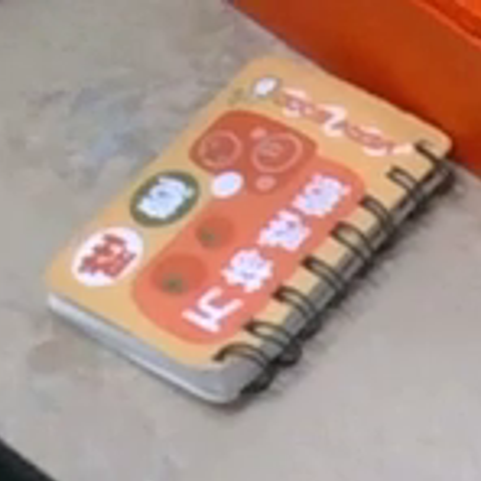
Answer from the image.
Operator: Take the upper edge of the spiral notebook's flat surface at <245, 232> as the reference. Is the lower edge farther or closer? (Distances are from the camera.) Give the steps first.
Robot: Normal (right, down, forward): x=-0.31, y=-0.69, z=-0.66
Result: closer
